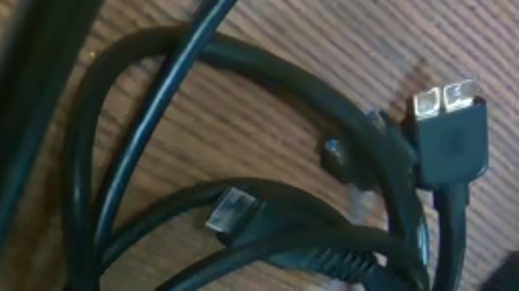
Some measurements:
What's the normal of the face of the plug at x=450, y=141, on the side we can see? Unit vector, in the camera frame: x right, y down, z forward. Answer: [0.44, 0.01, -0.90]
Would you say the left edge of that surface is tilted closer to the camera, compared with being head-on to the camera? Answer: Yes
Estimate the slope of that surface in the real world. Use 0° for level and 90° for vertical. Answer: 26 degrees
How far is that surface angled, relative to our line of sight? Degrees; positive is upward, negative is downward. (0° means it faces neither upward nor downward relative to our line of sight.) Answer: -3
